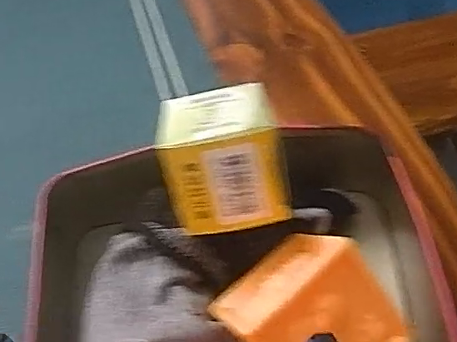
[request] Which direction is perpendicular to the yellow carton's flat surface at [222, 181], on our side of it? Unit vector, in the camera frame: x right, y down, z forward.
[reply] [0.01, 0.49, -0.87]
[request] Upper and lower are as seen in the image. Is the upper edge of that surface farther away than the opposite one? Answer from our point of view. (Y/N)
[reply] N
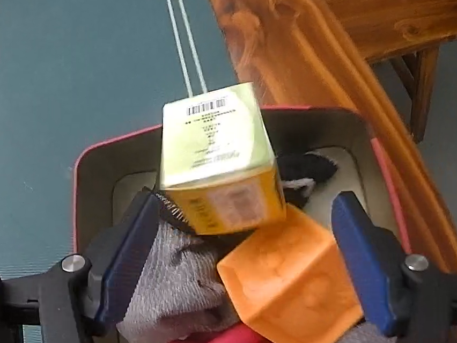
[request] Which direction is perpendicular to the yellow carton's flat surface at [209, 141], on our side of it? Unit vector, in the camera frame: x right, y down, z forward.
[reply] [-0.25, -0.51, -0.82]
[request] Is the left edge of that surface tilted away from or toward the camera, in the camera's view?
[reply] away from the camera
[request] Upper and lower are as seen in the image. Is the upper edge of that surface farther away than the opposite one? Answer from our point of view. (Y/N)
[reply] Y
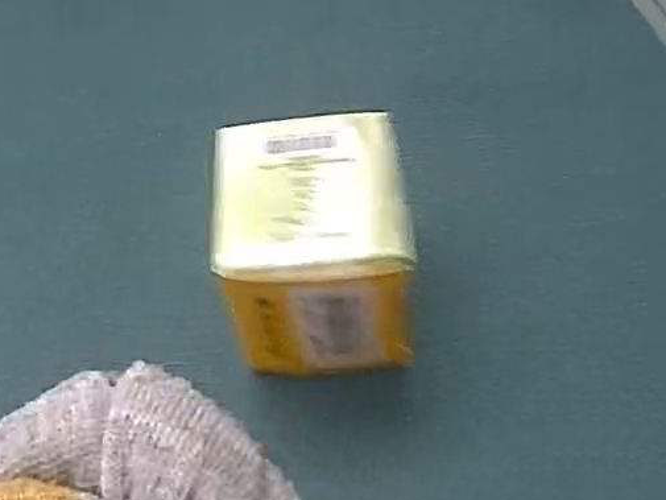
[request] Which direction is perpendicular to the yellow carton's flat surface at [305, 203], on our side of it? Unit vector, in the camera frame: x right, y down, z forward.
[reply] [-0.09, -0.61, -0.79]
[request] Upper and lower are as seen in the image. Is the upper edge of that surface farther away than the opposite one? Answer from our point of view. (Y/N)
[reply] Y
